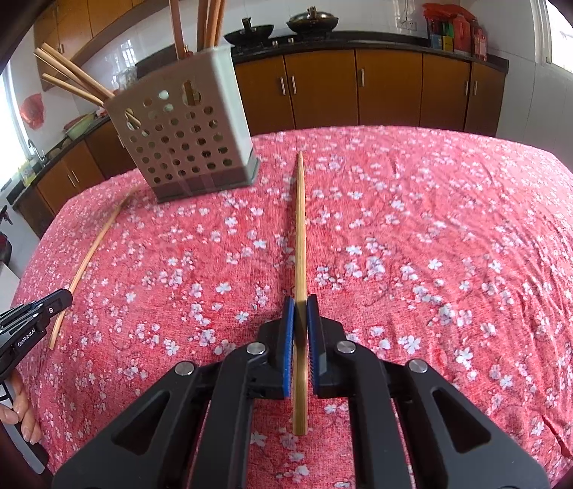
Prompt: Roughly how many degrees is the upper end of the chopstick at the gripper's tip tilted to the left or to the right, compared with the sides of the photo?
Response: 0°

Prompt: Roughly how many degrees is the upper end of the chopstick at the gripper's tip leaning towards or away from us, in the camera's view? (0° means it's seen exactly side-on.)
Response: 43° away

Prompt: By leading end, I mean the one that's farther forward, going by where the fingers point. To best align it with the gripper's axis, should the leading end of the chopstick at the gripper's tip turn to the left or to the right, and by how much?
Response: 0°

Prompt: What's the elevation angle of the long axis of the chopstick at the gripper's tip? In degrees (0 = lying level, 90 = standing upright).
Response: 1°

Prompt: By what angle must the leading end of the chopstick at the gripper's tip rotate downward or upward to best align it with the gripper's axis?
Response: turn it 35° down

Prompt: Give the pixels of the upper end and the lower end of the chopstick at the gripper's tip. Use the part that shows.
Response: x=300, y=151 and x=300, y=435

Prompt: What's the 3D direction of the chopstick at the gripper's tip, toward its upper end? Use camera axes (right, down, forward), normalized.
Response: (0.04, -0.76, 0.64)

